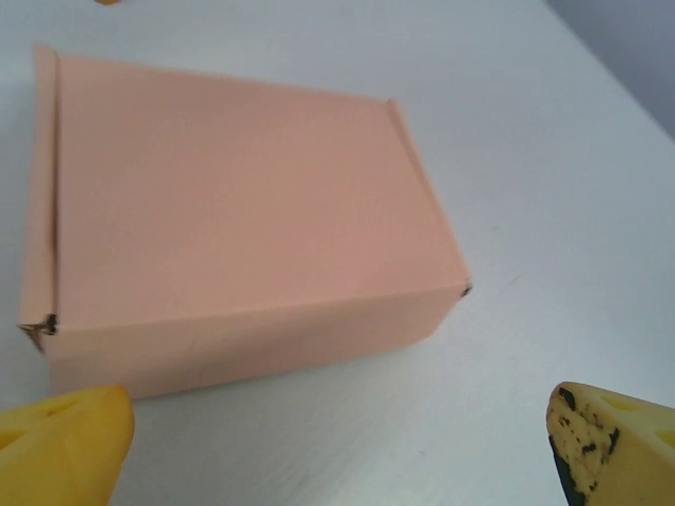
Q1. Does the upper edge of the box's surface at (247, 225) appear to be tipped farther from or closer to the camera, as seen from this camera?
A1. farther

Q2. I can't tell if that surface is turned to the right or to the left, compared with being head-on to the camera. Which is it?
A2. right

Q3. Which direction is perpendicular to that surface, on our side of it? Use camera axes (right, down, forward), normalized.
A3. (0.40, -0.48, -0.78)

